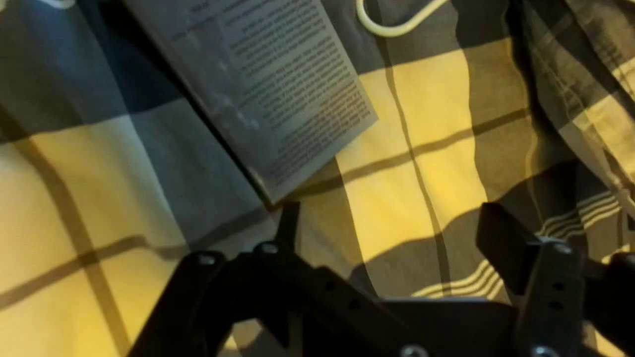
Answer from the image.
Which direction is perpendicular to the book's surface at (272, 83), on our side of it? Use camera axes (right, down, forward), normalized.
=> (0.56, 0.16, -0.82)
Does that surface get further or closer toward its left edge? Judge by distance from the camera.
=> closer
